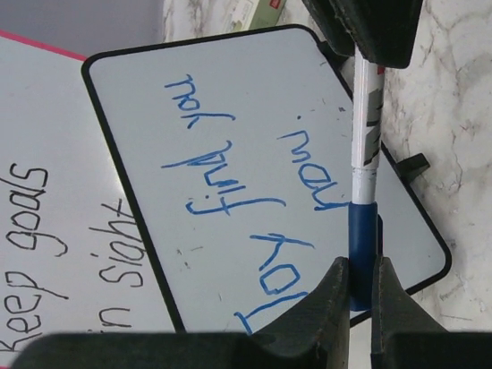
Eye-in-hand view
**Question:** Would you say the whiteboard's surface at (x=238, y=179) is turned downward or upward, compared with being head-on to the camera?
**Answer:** Up.

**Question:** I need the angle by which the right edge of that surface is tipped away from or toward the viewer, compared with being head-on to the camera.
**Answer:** 3 degrees toward.

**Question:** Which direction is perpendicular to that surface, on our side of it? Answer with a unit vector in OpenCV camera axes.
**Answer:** [-0.04, -0.50, -0.87]

